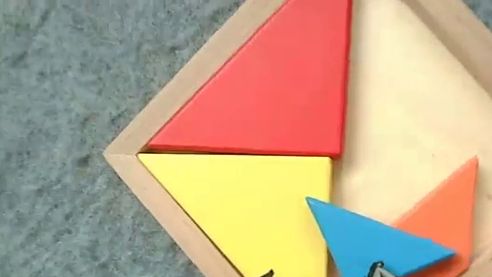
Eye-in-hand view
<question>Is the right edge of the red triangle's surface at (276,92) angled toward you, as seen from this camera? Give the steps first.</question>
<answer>Normal (right, down, forward): x=-0.28, y=-0.14, z=-0.95
Result: yes</answer>
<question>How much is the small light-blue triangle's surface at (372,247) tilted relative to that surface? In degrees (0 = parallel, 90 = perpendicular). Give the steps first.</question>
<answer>Normal (right, down, forward): x=-0.25, y=-0.18, z=-0.95
Other normal: x=-0.28, y=-0.14, z=-0.95
Result: 3°</answer>
